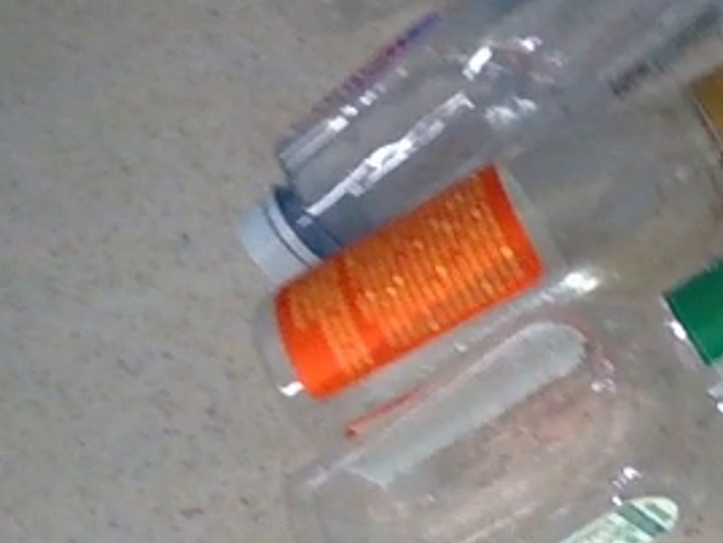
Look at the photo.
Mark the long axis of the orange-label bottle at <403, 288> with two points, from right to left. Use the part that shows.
<525, 214> and <280, 362>

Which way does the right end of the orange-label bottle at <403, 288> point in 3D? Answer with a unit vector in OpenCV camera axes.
(0.83, -0.51, -0.24)

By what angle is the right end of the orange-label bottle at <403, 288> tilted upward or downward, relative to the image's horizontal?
31 degrees up

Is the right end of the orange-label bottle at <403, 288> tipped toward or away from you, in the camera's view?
Toward

